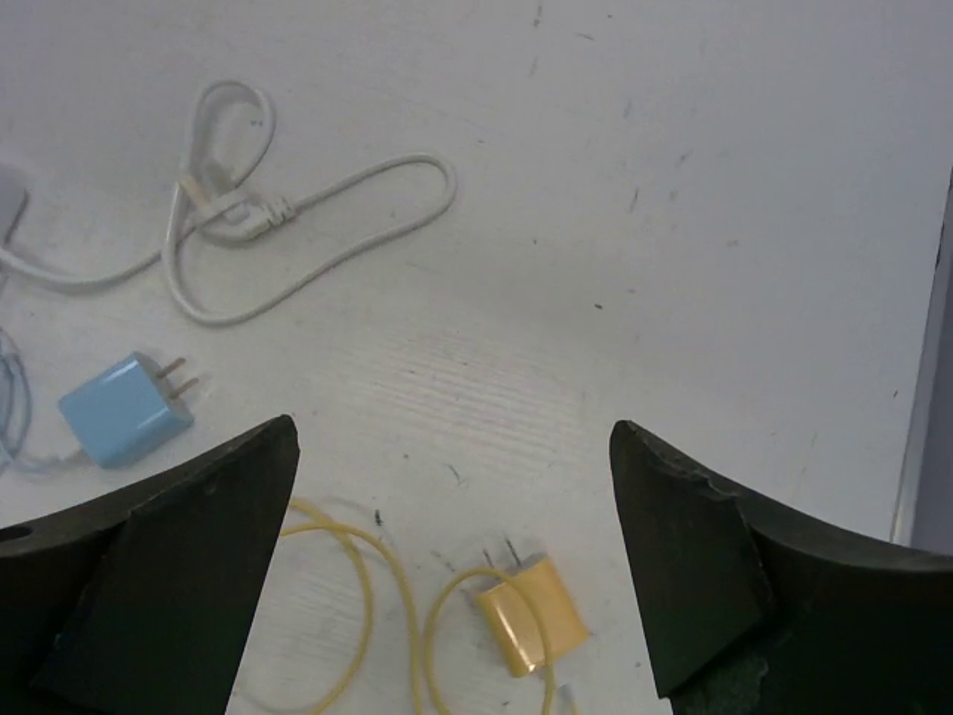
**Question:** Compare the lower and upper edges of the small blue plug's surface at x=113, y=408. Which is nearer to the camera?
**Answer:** The lower edge.

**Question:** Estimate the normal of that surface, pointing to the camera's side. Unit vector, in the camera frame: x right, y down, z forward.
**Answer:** x=0.08, y=-0.22, z=-0.97

